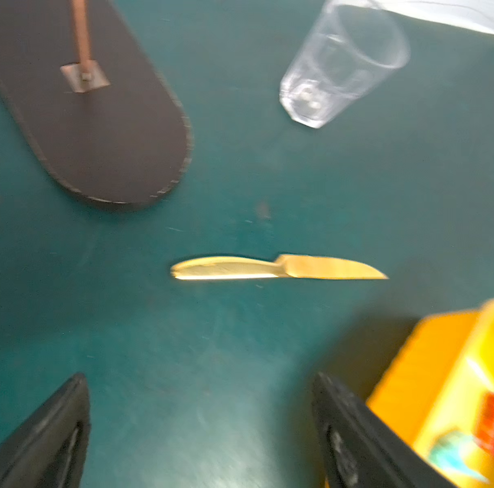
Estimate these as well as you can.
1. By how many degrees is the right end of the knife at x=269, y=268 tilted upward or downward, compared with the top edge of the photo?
downward by 1°
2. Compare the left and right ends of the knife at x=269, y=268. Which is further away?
the right end
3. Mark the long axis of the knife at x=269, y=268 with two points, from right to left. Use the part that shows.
x=386, y=269 and x=170, y=267
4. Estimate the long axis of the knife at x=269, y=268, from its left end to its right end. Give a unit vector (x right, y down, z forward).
(0.89, 0.03, 0.45)
